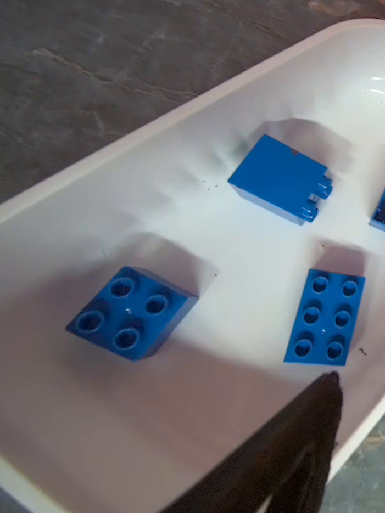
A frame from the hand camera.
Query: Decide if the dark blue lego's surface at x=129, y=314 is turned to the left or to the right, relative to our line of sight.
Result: Left.
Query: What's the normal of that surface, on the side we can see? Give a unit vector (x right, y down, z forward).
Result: (-0.26, -0.15, -0.95)
